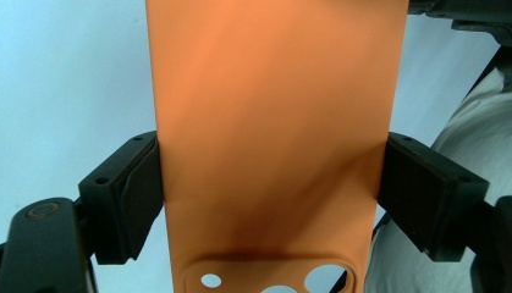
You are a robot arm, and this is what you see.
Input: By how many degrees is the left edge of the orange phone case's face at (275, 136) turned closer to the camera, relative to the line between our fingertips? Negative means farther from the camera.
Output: 1
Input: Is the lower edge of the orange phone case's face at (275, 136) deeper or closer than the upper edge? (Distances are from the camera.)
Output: deeper
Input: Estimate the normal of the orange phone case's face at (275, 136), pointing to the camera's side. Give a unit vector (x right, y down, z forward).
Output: (0.02, 0.26, -0.96)
